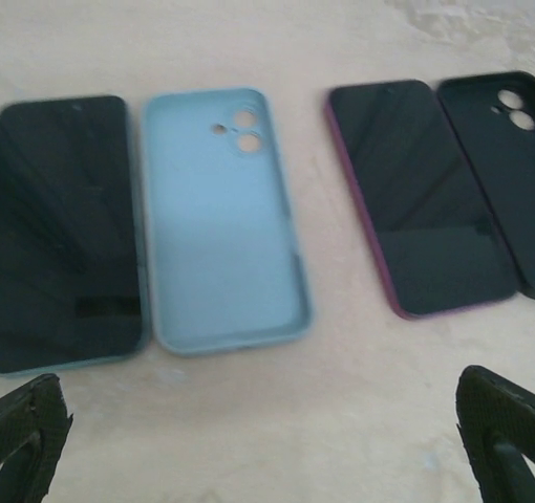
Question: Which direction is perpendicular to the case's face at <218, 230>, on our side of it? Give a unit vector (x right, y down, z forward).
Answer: x=0.14, y=-0.39, z=-0.91

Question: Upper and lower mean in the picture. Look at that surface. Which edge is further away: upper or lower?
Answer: upper

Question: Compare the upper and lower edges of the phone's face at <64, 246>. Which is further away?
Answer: upper

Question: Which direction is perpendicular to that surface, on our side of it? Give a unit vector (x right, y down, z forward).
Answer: x=0.13, y=-0.38, z=-0.92

